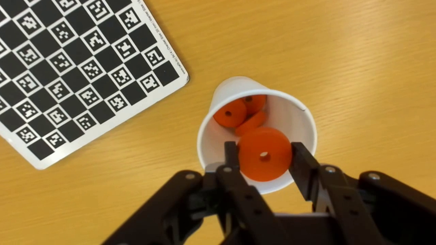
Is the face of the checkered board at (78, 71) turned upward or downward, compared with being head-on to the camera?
Down

